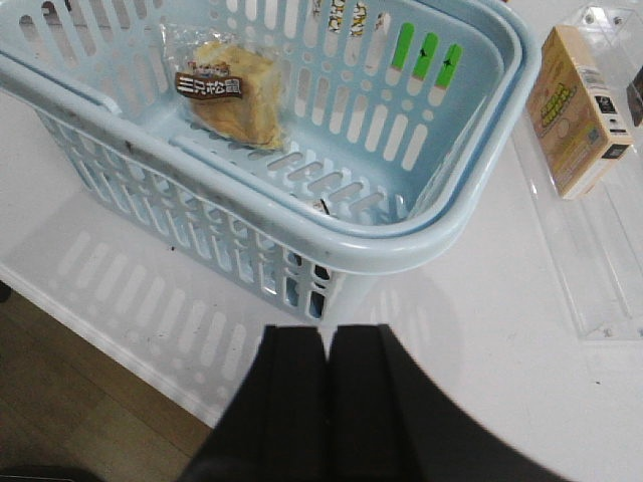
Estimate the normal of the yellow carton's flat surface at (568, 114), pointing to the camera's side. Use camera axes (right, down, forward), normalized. x=-0.99, y=-0.01, z=-0.14
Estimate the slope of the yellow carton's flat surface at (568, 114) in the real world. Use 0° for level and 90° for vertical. 90 deg
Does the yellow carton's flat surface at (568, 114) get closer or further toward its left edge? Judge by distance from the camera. further
